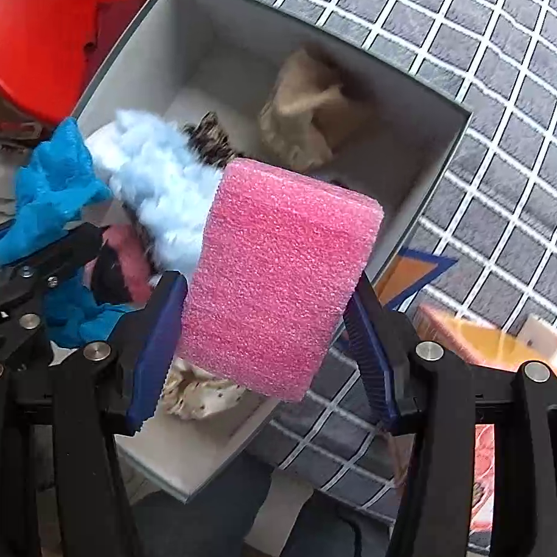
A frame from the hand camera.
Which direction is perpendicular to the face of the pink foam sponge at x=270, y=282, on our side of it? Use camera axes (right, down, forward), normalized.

(-0.15, 0.28, -0.95)

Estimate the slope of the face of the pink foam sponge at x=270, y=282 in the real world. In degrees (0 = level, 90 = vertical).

8 degrees

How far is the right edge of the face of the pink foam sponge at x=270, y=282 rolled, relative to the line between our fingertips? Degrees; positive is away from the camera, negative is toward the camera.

-11

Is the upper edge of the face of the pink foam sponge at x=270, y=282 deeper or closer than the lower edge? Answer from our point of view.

closer

